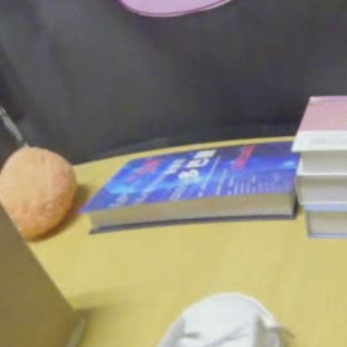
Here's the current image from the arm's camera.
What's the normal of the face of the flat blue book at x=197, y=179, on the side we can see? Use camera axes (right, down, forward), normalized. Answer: (-0.30, -0.88, -0.36)
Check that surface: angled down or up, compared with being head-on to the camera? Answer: up
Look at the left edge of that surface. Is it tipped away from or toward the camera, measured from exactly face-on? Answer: away
